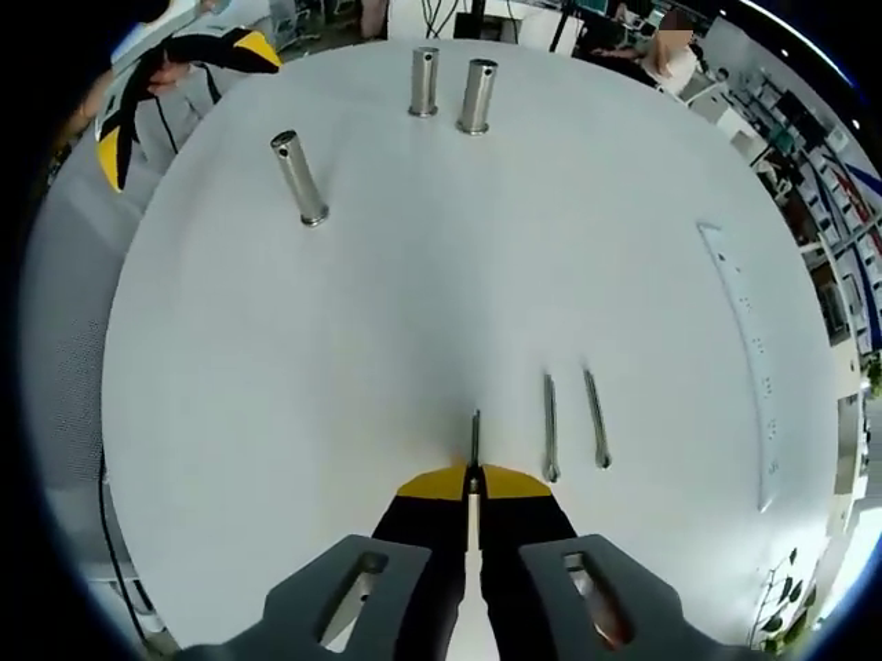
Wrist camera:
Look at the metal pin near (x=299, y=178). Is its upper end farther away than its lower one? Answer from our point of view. No.
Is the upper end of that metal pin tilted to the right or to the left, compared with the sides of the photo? Left.
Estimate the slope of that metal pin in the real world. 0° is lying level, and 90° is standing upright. 87 deg.
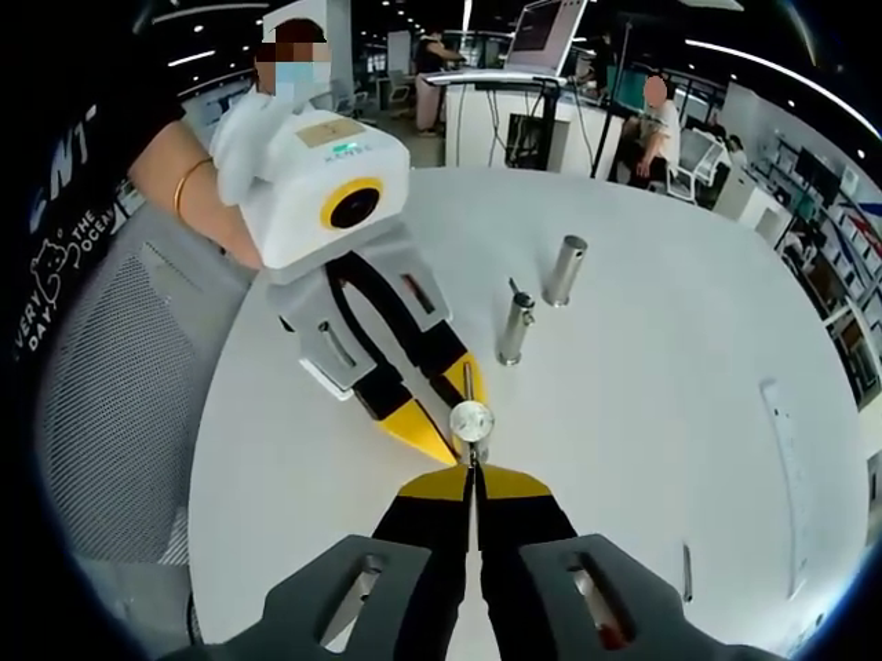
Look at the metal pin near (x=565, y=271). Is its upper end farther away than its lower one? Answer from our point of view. No.
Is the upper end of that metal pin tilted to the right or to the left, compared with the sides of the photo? Right.
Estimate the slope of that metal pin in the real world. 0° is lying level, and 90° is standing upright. 88 deg.
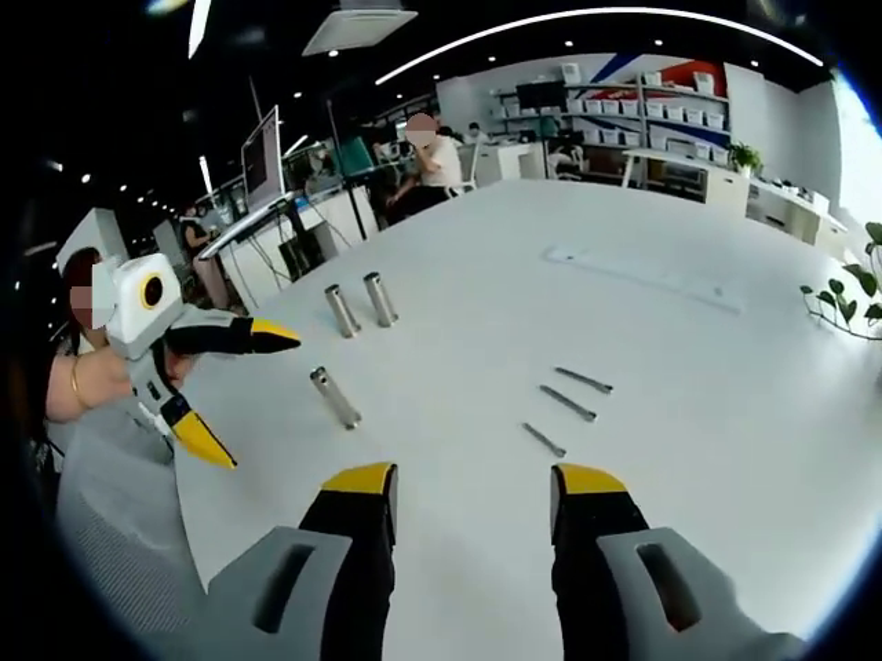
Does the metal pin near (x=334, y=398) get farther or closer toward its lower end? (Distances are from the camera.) Farther.
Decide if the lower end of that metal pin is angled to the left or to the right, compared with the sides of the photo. Right.
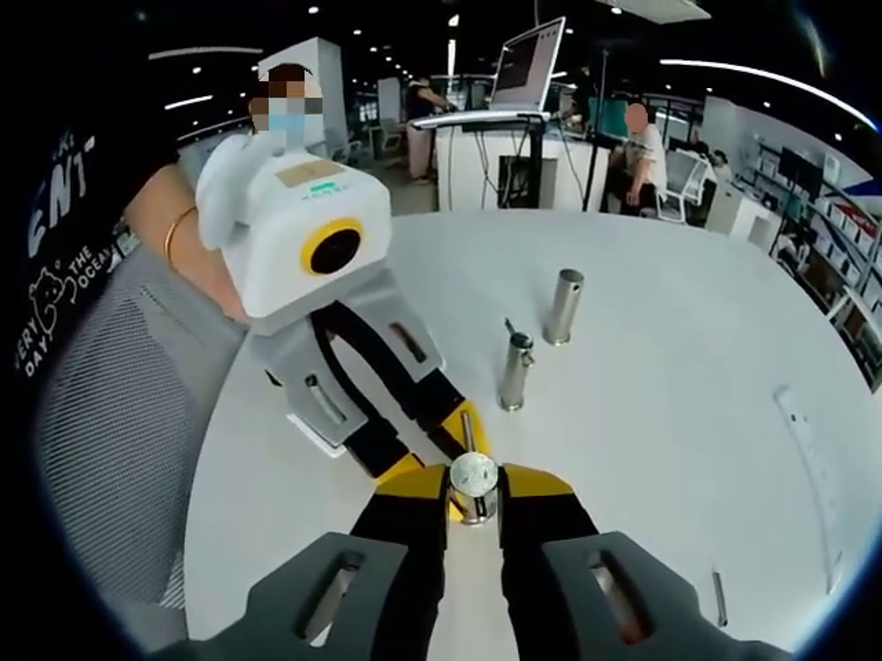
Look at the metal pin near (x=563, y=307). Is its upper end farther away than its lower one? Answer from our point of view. No.
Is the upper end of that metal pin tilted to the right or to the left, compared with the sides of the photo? Right.
